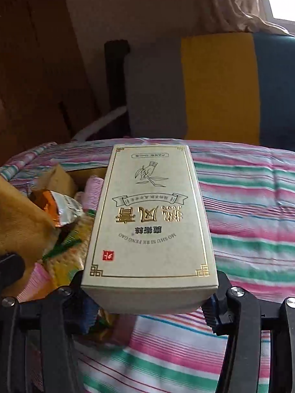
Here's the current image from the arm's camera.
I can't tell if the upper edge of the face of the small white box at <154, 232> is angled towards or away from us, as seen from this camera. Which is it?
away
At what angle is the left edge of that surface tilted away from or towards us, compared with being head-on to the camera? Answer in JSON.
{"direction": "towards", "degrees": 3}
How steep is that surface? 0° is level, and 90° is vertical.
15 deg
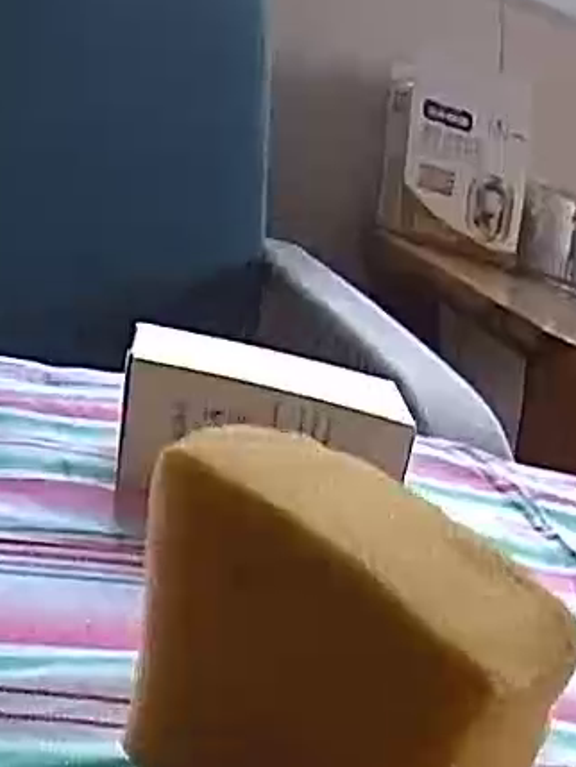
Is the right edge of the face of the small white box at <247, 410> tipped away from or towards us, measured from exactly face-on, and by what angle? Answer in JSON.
{"direction": "away", "degrees": 1}
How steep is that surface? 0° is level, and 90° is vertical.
88 deg
